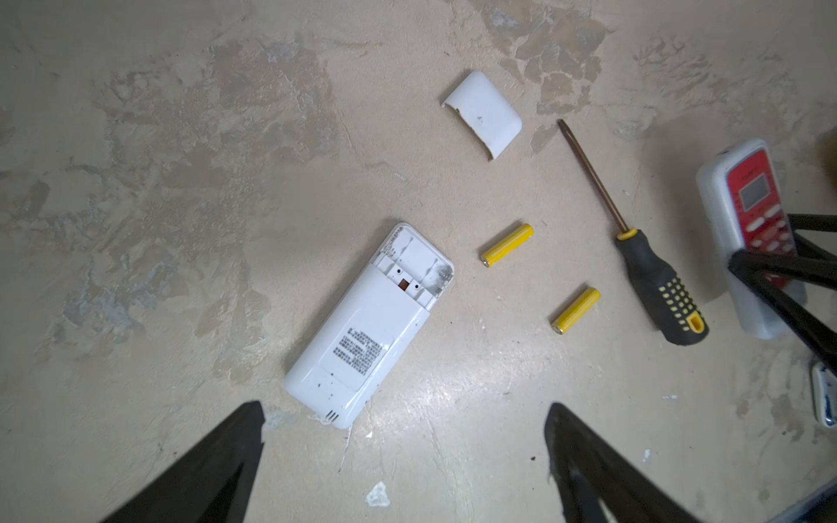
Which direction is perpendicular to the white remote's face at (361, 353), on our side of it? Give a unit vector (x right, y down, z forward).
x=0.23, y=0.05, z=-0.97
